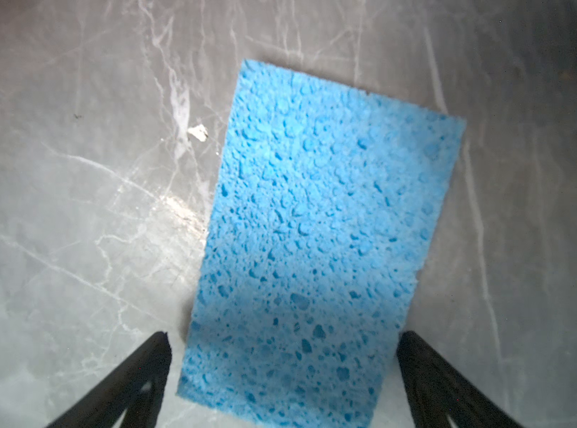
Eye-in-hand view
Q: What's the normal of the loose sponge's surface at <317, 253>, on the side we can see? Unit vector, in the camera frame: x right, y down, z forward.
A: x=-0.07, y=0.14, z=-0.99
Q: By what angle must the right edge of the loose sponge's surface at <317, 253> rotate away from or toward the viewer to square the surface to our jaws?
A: Turn it away from the viewer by 5 degrees
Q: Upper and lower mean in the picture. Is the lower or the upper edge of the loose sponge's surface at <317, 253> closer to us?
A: Upper
